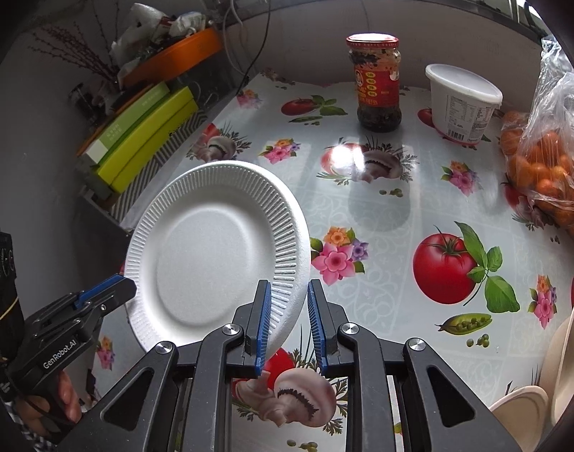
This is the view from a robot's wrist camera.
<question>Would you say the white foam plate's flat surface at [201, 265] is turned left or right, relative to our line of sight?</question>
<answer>Left.</answer>
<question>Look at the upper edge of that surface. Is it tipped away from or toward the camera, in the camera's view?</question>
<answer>Away.</answer>
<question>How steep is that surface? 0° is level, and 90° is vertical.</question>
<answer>10°.</answer>
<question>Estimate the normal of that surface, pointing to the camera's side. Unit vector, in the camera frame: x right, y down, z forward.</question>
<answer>[-0.27, -0.38, -0.89]</answer>
